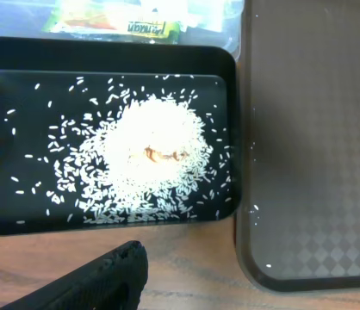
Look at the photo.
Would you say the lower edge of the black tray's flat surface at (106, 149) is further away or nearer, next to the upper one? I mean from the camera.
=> nearer
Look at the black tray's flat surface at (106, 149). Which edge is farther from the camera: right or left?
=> left
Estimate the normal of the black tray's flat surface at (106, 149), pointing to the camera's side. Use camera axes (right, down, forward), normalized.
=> (-0.14, -0.31, -0.94)
